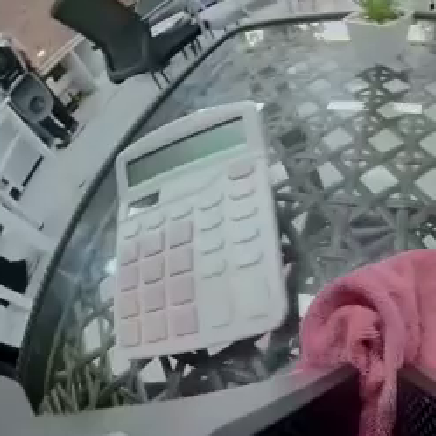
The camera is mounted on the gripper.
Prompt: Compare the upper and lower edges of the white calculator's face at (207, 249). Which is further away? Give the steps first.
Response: Normal (right, down, forward): [-0.54, -0.35, -0.76]
Result: upper

